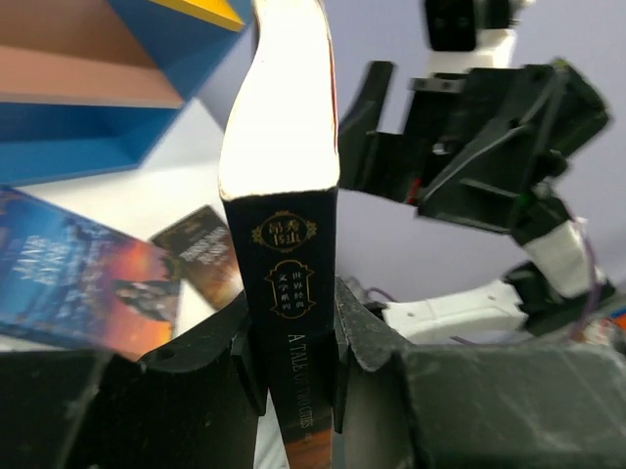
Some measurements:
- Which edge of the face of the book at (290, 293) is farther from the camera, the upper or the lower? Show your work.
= Normal (right, down, forward): x=0.07, y=0.64, z=-0.76
Result: Lower.
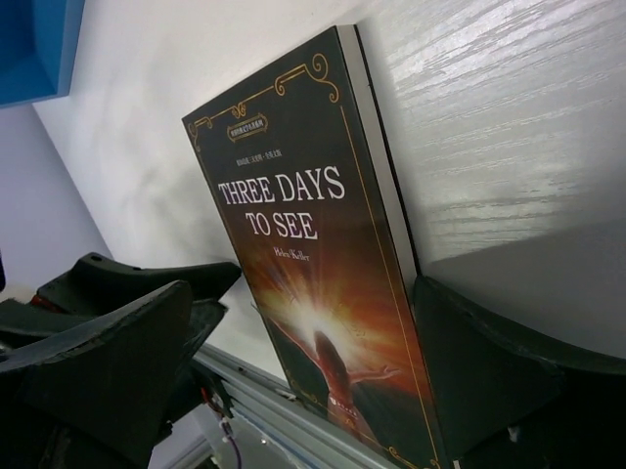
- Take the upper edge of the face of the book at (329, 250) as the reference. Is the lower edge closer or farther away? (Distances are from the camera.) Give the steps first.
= Normal (right, down, forward): x=-0.74, y=0.41, z=-0.53
Result: Farther away.
